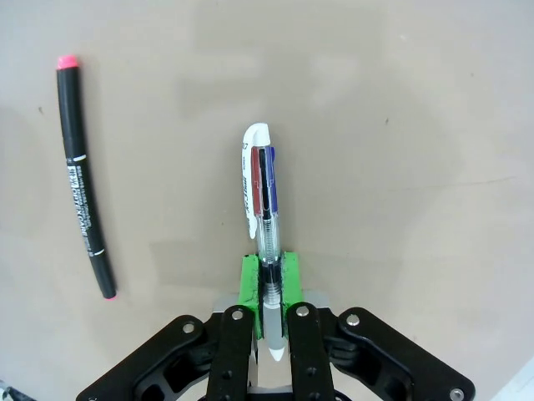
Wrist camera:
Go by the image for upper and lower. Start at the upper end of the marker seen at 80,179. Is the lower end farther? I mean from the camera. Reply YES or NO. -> YES
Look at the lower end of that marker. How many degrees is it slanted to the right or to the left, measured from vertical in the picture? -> to the right by 10 deg
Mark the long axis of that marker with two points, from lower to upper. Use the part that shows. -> 111,299 and 67,56
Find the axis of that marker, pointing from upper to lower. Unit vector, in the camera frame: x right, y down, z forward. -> x=-0.03, y=0.91, z=0.40
